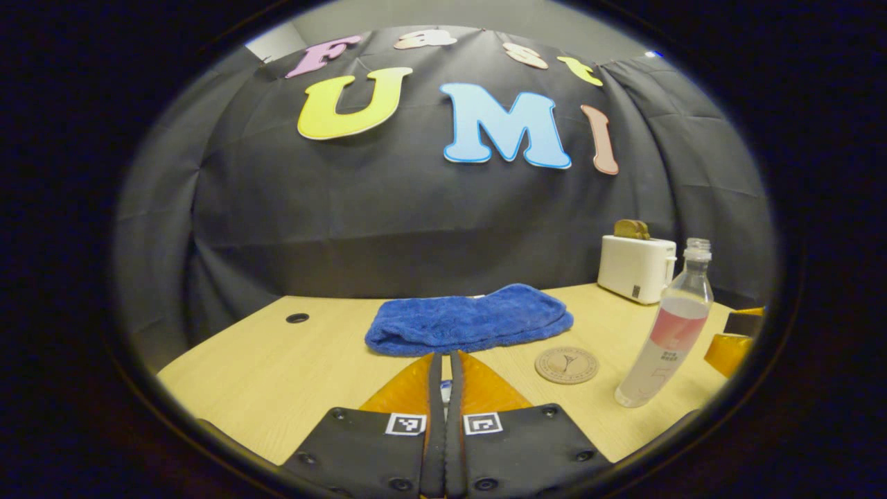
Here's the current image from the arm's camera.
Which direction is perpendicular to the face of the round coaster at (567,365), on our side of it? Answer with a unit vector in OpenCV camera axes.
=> [-0.05, -0.99, -0.14]
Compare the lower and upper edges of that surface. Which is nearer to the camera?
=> lower
